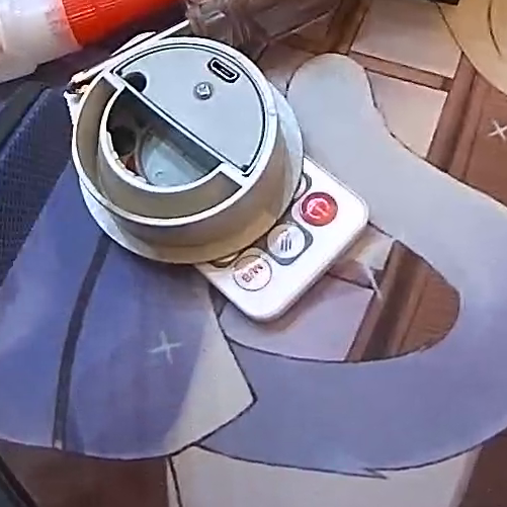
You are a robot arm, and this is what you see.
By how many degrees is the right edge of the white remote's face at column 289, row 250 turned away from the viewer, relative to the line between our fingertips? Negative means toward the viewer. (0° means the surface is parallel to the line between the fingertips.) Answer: -2
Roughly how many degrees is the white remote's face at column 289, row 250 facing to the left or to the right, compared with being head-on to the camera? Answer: 5 deg to the left.
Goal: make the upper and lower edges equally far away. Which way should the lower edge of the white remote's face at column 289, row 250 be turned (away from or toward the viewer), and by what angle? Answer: Turn it 17 deg away from the viewer.
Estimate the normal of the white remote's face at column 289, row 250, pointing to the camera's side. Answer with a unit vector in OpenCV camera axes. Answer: x=-0.13, y=-0.29, z=-0.95
